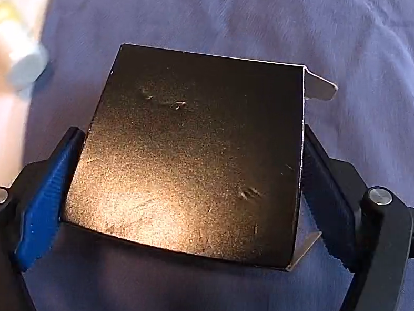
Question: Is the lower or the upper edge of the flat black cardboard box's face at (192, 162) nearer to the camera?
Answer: lower

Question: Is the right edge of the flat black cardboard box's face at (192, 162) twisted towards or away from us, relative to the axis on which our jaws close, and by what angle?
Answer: towards by 4°

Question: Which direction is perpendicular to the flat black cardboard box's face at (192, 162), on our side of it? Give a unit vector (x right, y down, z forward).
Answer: [-0.01, -0.34, -0.94]

